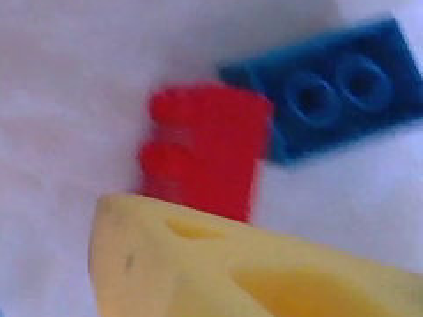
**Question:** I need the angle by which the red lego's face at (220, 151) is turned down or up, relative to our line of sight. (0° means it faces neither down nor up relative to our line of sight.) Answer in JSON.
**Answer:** {"direction": "down", "degrees": 3}

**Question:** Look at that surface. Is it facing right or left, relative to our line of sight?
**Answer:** right

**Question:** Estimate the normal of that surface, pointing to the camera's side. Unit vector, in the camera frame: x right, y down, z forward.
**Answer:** [0.39, 0.05, -0.92]

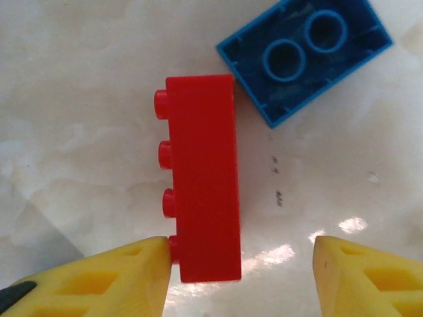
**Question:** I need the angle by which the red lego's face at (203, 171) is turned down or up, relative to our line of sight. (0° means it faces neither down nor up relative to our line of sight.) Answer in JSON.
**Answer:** {"direction": "down", "degrees": 13}

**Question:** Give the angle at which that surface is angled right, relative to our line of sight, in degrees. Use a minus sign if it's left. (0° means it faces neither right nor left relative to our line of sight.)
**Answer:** -6

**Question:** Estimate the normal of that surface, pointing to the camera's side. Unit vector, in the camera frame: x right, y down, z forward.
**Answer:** [-0.08, 0.18, -0.98]

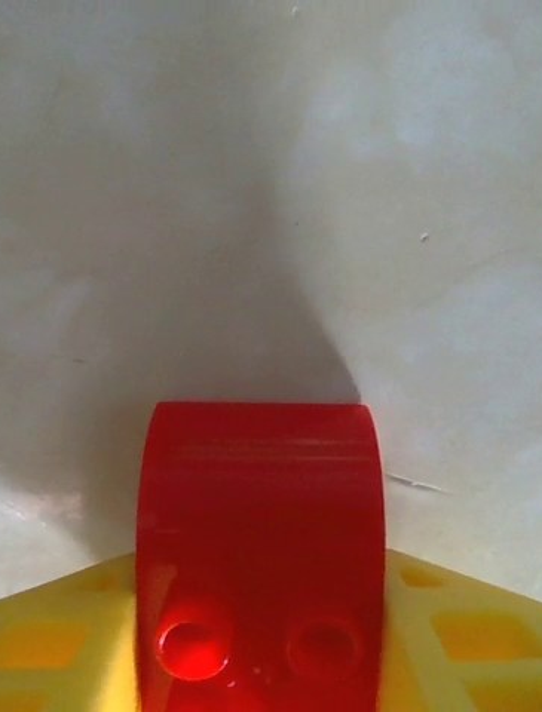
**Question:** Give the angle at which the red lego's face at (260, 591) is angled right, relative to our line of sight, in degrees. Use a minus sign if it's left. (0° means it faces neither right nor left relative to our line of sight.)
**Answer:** -1

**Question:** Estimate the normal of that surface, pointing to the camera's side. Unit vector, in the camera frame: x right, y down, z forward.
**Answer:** [0.01, -0.04, -1.00]

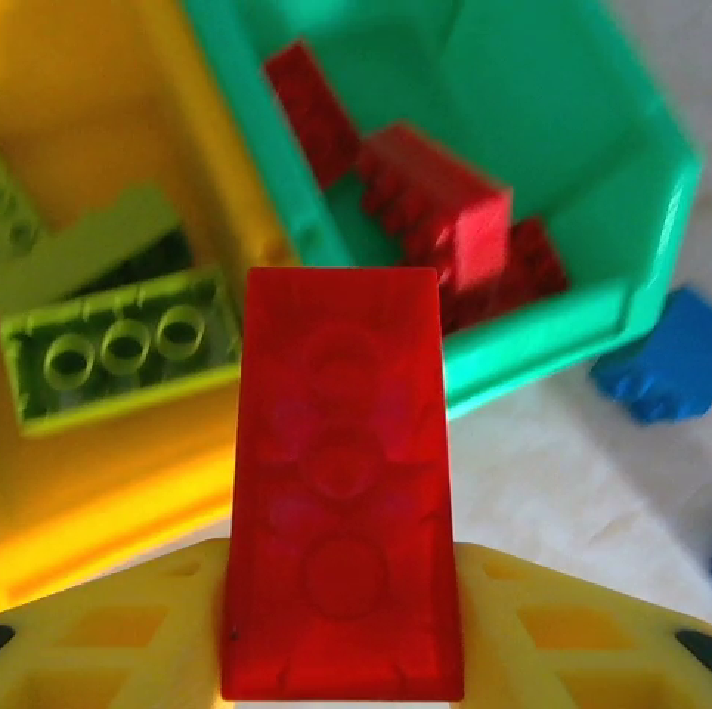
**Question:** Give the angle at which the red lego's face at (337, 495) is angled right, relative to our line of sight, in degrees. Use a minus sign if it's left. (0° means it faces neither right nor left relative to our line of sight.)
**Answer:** 1

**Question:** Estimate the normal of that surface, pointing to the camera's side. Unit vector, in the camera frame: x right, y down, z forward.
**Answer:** [0.05, -0.35, -0.94]

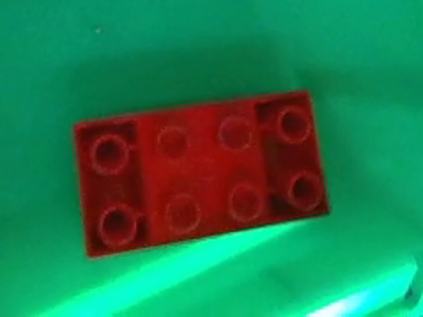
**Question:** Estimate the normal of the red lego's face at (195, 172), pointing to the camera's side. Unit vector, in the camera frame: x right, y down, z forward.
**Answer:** [0.26, 0.04, -0.97]

